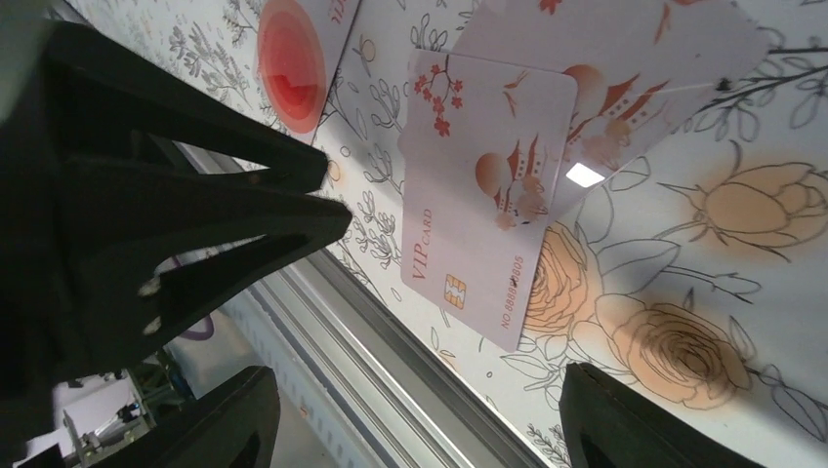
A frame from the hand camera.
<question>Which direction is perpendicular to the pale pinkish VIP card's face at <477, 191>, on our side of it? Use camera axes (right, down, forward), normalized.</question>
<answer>[-0.72, 0.31, -0.63]</answer>
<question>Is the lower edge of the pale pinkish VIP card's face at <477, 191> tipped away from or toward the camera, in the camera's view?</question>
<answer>away from the camera</answer>
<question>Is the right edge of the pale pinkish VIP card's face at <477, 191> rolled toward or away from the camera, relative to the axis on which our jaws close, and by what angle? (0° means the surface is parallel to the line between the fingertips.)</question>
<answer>toward the camera by 44°</answer>
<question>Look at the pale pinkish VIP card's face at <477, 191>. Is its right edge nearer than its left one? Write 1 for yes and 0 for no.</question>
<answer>1</answer>
